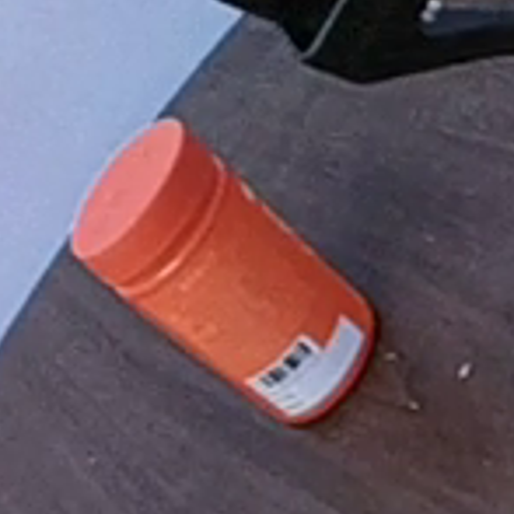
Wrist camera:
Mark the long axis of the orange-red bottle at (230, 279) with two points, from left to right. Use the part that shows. (108, 164) and (355, 389)
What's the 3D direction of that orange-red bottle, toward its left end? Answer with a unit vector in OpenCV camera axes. x=-0.67, y=-0.59, z=-0.45
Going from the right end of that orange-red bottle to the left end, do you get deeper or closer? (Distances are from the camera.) Closer
